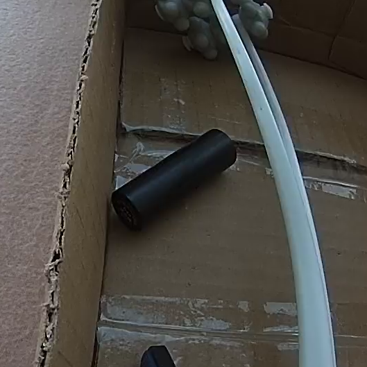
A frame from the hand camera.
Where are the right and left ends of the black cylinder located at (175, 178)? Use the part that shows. (233, 139) and (117, 217)
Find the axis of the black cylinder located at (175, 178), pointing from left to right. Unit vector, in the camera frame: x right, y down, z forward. x=0.69, y=-0.48, z=0.55
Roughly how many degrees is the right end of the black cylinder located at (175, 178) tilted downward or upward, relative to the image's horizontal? 34 deg upward
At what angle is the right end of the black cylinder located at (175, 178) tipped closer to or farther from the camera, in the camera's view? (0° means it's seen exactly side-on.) 34 deg farther from the camera
